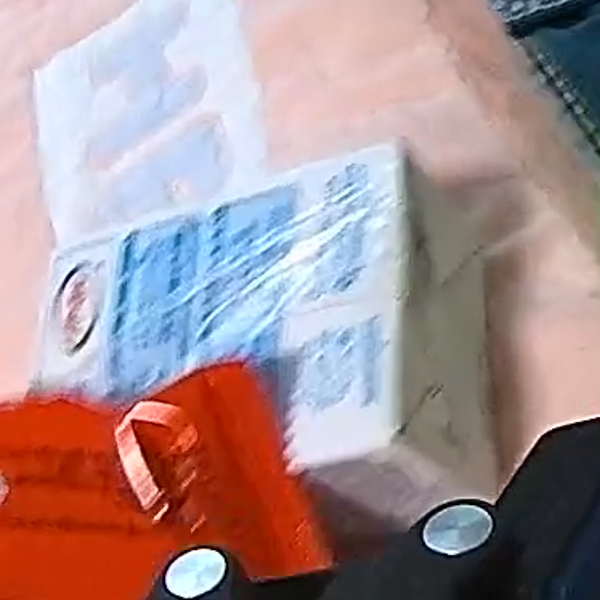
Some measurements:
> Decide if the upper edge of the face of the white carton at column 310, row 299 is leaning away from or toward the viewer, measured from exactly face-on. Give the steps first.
Normal (right, down, forward): (-0.55, -0.48, -0.69)
Result: Away from the viewer
